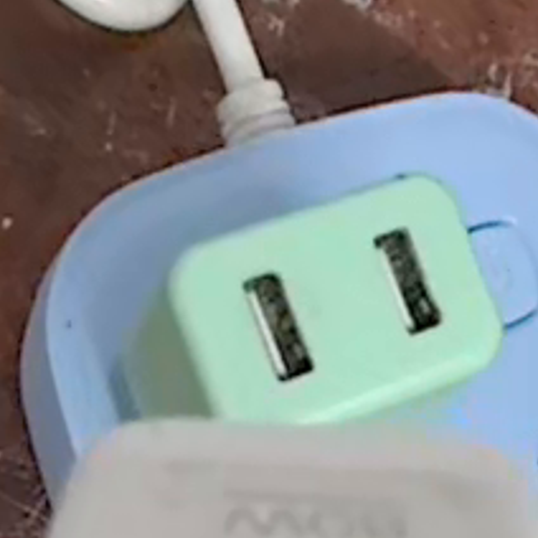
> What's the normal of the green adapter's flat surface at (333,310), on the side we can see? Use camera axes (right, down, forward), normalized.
x=0.24, y=-0.26, z=-0.93
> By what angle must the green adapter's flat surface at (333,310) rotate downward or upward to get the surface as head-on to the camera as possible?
Turn it down by 14°
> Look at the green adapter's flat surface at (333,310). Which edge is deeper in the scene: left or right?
Right
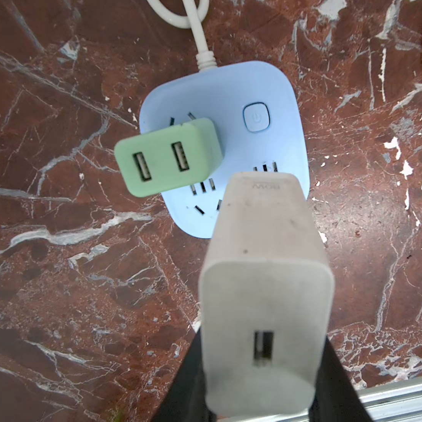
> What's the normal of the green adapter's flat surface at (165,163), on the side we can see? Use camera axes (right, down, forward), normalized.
x=-0.18, y=0.37, z=-0.91
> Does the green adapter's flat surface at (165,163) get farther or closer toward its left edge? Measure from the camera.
Farther
